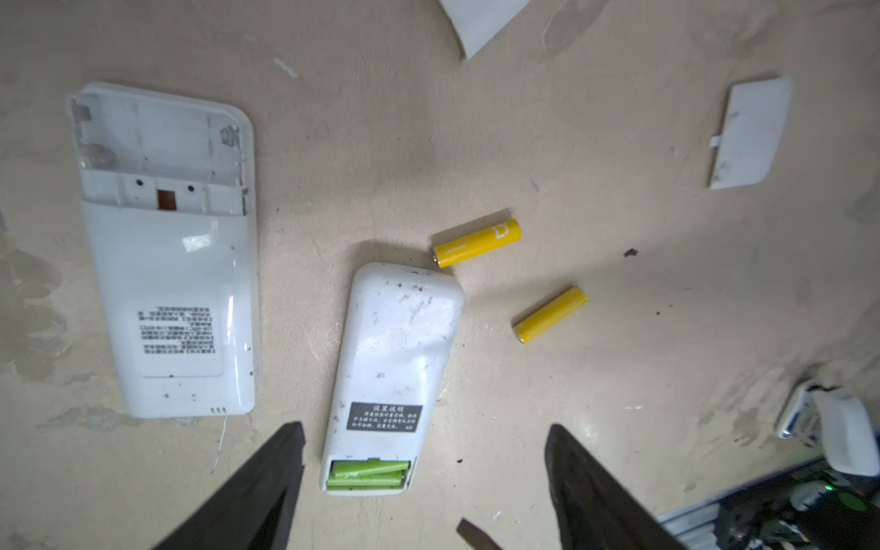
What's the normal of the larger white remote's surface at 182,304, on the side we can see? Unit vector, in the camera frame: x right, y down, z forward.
[0.26, 0.37, -0.89]

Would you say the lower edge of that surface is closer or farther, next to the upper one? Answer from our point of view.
Farther

